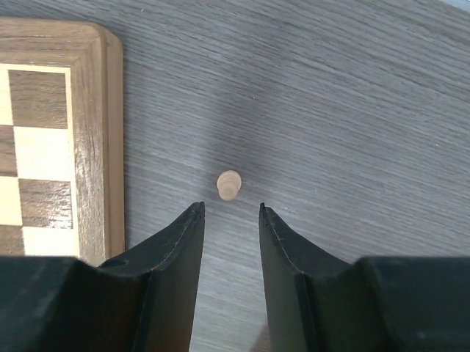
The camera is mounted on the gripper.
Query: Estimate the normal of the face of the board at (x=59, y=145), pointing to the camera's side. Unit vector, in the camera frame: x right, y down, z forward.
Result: x=-0.01, y=0.20, z=-0.98
